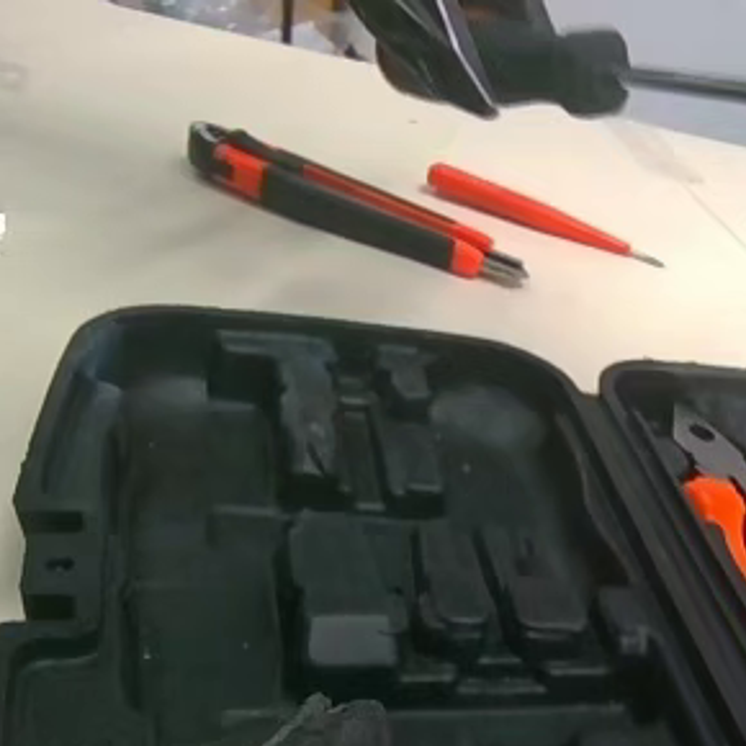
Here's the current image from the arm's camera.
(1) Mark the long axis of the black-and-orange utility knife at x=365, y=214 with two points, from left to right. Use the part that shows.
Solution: x=185, y=147 and x=526, y=274
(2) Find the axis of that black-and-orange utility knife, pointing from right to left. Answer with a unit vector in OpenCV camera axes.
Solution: [-0.93, -0.31, 0.21]
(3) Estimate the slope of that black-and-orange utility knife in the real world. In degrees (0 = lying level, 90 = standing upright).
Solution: 7°
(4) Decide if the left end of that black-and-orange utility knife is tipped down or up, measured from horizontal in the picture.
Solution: up
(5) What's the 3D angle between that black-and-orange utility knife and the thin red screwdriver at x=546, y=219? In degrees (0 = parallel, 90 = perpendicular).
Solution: 6°
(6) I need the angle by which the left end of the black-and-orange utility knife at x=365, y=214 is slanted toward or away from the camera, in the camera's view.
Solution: away by 15°
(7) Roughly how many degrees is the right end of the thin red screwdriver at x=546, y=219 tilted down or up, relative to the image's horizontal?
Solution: down by 21°
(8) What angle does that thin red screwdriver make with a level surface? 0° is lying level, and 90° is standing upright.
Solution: 9°
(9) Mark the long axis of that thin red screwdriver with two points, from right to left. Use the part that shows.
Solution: x=660, y=262 and x=427, y=175
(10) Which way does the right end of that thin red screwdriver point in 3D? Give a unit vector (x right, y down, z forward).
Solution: [0.95, 0.29, -0.10]
